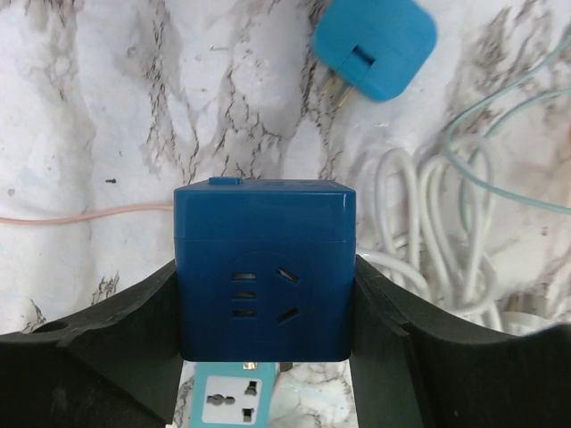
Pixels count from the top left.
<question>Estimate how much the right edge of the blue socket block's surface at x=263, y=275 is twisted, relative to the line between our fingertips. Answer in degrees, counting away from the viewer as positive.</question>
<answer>1</answer>
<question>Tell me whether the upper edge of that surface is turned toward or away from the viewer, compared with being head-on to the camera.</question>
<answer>toward</answer>
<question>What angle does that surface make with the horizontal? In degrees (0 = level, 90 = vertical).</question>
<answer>4 degrees</answer>
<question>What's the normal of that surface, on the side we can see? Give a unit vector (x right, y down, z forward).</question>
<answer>(0.01, 0.15, -0.99)</answer>
